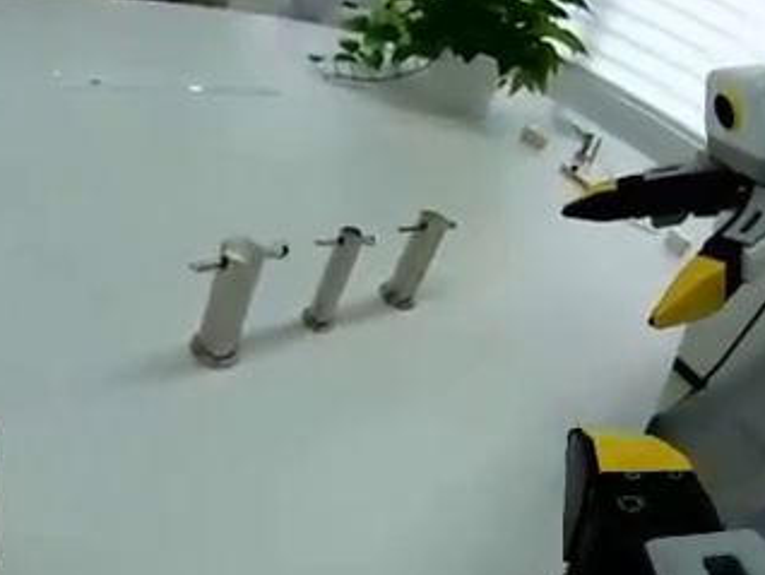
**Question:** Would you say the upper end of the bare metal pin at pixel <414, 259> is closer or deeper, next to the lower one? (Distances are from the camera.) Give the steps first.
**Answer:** Ends: upper <436, 213>; lower <392, 306>
Axis, lower to upper (right, down, forward): x=0.38, y=-0.79, z=-0.49
Result: Closer.

